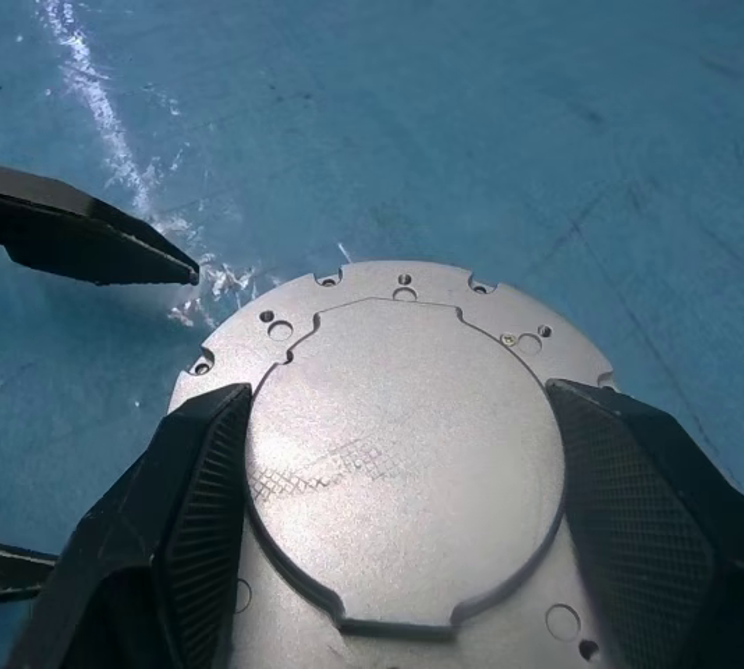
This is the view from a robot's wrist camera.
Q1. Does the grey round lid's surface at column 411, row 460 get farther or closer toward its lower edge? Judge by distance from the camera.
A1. closer

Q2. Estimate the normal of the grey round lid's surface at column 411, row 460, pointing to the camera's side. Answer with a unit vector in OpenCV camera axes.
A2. (0.02, -0.58, -0.82)

